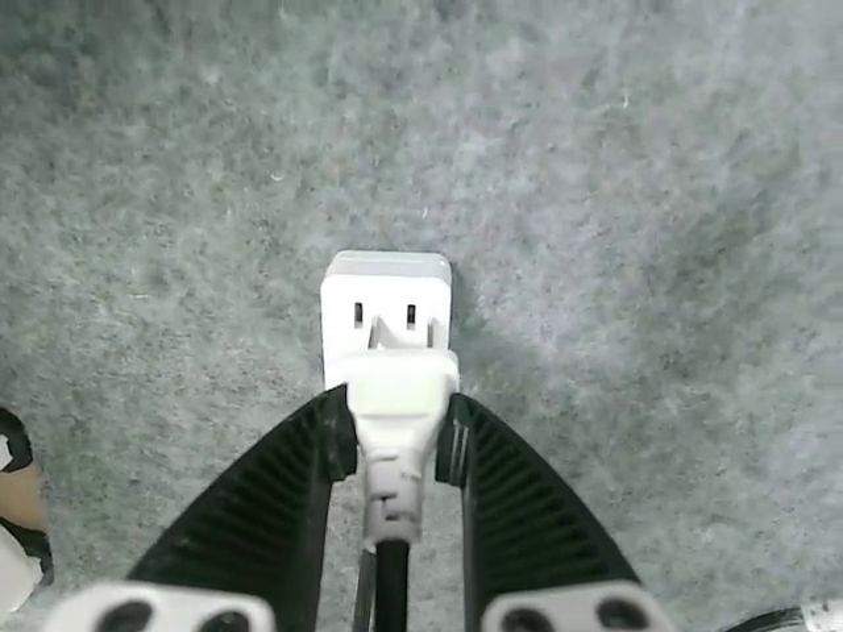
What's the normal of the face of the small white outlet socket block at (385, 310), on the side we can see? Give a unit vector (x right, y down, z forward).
x=-0.04, y=0.38, z=-0.92
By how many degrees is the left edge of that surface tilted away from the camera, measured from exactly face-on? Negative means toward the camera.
6
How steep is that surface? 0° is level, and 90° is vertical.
6°
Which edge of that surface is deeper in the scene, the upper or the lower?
The lower edge
